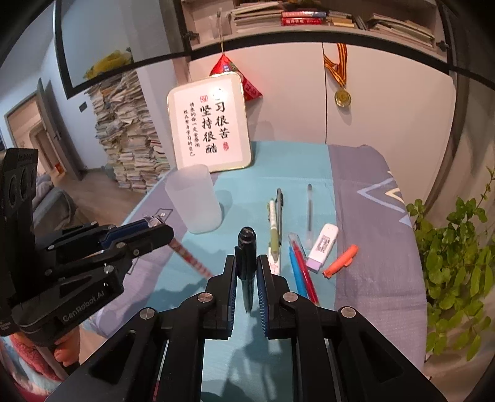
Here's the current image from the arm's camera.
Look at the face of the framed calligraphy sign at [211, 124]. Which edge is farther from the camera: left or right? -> left
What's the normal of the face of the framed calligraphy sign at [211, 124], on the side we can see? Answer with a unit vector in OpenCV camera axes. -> x=-0.09, y=0.28, z=-0.96
